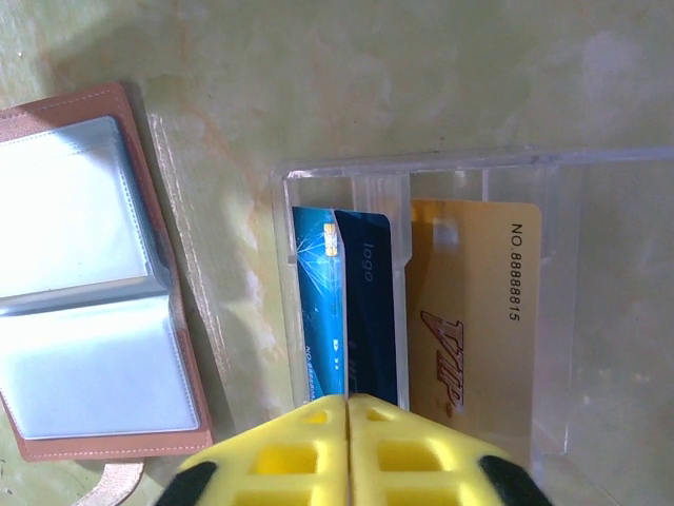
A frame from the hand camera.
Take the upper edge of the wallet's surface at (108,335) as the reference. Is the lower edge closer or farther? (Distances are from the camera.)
farther
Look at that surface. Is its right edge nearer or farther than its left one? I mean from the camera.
nearer
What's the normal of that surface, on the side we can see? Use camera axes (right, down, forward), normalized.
[-0.15, 0.23, -0.96]
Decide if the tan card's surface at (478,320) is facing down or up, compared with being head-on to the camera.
down
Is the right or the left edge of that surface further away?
the left edge
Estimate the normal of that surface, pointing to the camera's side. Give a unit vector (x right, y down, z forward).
[-0.78, 0.20, -0.60]
